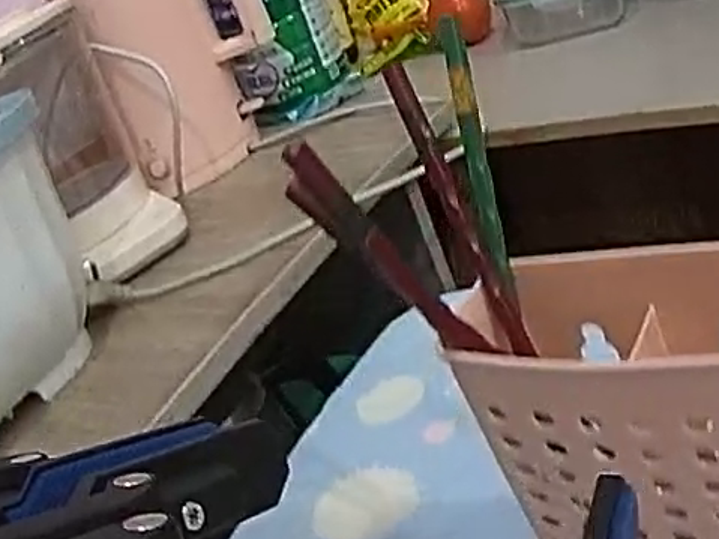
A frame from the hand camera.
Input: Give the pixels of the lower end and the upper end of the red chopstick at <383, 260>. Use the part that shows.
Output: <487, 363> and <282, 155>
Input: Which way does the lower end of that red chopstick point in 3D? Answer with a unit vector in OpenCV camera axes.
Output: x=0.58, y=0.55, z=0.60
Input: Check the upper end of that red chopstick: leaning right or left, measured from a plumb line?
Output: left
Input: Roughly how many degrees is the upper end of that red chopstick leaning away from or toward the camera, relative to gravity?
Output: 16 degrees toward
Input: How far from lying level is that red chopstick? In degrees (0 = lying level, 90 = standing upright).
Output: 67 degrees
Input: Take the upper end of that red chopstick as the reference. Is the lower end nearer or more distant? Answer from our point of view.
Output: more distant
